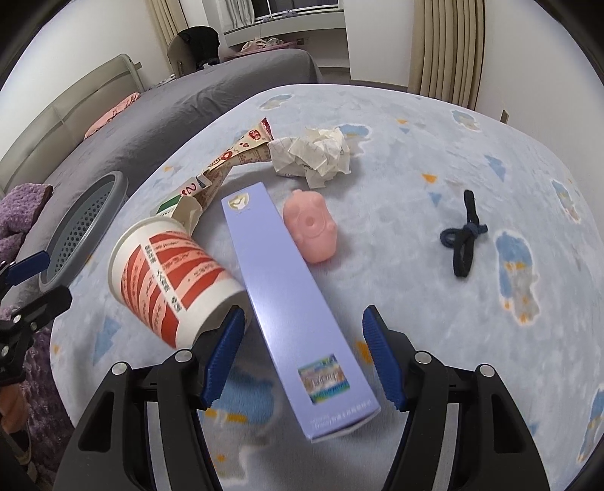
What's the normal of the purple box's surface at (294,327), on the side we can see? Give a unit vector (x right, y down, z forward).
x=-0.14, y=-0.58, z=-0.80
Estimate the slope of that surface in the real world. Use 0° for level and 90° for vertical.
1 degree
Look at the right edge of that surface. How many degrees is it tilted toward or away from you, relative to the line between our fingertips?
toward by 8 degrees
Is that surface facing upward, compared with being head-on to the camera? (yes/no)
yes
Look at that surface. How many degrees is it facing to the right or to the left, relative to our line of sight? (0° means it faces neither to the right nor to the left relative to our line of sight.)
left by 10 degrees
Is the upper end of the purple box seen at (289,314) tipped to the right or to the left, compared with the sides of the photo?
left
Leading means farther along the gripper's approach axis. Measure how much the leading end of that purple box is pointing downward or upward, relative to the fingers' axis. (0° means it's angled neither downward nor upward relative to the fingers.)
up by 39 degrees
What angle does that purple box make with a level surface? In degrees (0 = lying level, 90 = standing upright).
0 degrees
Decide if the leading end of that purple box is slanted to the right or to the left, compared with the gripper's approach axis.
left
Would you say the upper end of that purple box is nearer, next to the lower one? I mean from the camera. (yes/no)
no
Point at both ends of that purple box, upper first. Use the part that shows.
(243,188) and (343,434)
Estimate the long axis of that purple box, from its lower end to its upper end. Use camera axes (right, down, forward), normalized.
x=-0.37, y=-0.72, z=0.59
